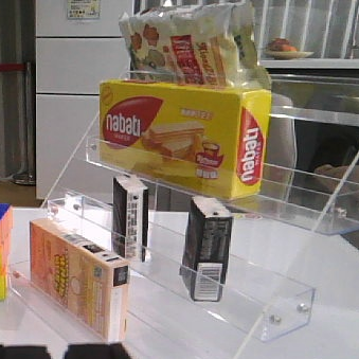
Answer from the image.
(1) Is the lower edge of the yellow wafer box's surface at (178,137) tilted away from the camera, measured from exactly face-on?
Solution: Yes.
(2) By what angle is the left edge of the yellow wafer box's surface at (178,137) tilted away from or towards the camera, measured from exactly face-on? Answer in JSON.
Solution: {"direction": "away", "degrees": 46}
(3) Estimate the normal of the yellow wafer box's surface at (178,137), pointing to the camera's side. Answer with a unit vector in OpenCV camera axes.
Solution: x=-0.71, y=0.15, z=-0.69
